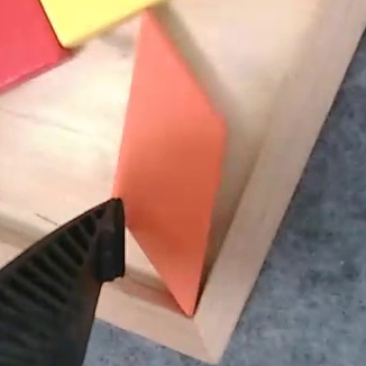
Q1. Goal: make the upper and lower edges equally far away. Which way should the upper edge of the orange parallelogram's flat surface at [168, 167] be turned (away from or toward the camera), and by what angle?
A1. Turn it 13 deg away from the camera

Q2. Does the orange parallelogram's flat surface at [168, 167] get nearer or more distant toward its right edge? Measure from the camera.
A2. Nearer

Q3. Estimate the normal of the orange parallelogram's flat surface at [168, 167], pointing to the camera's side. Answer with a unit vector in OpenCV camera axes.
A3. (-0.19, 0.24, -0.95)

